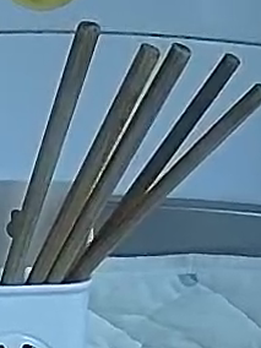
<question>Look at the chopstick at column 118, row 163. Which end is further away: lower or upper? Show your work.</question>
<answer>Ends: upper column 183, row 44; lower column 51, row 283
Axis, lower to upper (right, down, forward): x=0.42, y=-0.71, z=-0.56
Result: the lower end</answer>
